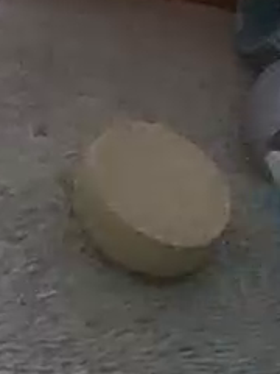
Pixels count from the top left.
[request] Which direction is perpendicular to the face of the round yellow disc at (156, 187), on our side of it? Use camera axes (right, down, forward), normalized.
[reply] x=0.38, y=-0.62, z=-0.69
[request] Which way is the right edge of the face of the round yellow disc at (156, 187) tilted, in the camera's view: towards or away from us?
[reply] Away.
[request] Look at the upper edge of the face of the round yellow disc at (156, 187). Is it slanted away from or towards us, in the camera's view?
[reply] Away.
